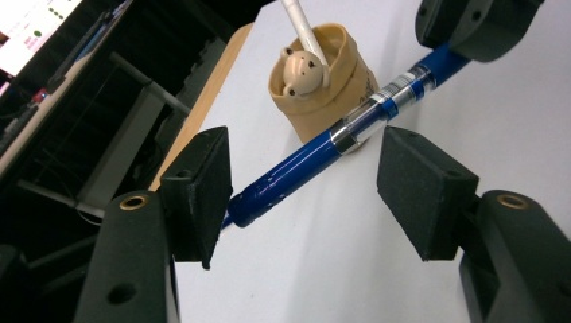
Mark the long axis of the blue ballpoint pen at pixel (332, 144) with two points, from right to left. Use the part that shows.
(462, 51) and (220, 225)

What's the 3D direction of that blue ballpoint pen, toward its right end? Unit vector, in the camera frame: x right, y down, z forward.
[0.81, -0.58, -0.05]

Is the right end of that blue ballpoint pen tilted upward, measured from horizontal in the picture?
yes

